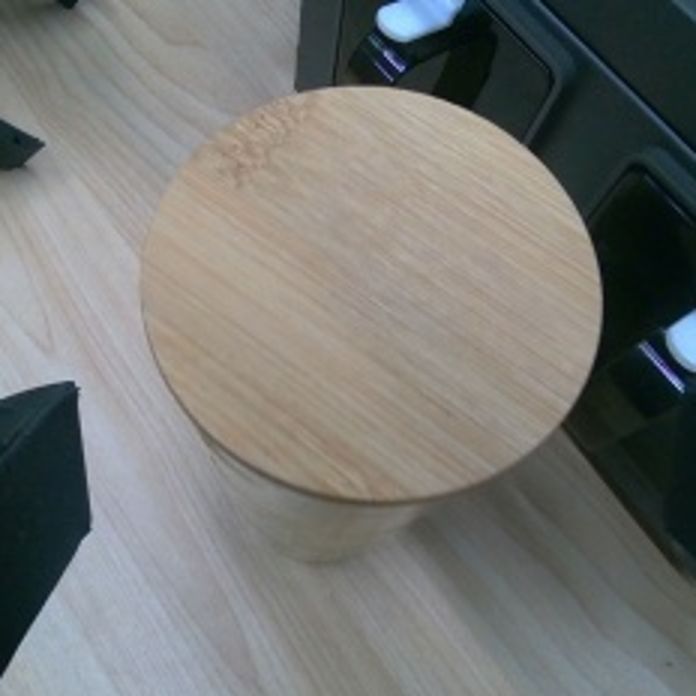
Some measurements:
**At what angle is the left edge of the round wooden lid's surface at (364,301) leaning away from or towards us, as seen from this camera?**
7 degrees towards

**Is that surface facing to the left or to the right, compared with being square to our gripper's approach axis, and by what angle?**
3 degrees right

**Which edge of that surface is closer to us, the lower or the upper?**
lower

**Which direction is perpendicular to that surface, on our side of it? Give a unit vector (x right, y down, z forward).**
(0.09, -0.37, -0.92)

